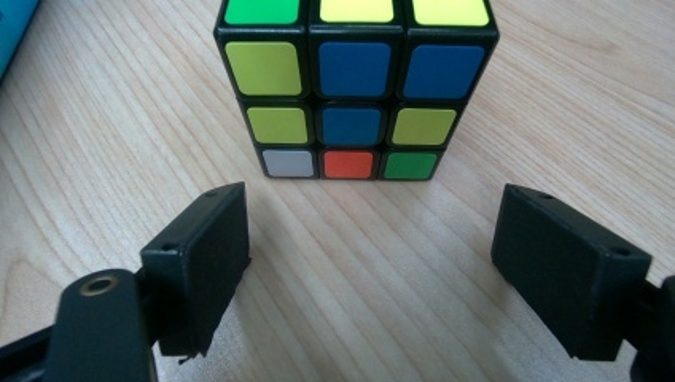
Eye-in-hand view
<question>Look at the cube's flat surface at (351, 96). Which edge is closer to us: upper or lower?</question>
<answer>Upper.</answer>
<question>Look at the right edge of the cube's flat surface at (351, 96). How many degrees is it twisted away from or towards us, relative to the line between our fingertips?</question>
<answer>0°.</answer>
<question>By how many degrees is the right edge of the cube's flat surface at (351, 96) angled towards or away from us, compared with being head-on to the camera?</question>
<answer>Away by 1°.</answer>
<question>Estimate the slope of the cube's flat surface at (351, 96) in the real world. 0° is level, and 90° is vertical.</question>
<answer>89°.</answer>
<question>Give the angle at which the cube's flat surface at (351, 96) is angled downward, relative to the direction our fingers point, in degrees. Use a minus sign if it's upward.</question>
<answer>44</answer>
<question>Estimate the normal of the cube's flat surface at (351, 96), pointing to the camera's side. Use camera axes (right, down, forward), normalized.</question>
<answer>x=-0.01, y=0.87, z=-0.48</answer>
